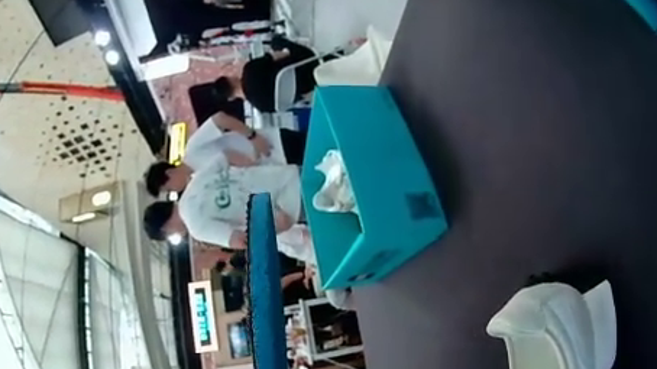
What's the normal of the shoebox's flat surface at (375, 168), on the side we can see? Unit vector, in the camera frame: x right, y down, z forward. [0.16, -0.52, -0.84]
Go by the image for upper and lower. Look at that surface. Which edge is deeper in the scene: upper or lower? upper
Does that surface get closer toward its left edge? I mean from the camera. yes
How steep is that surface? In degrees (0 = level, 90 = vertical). 90°
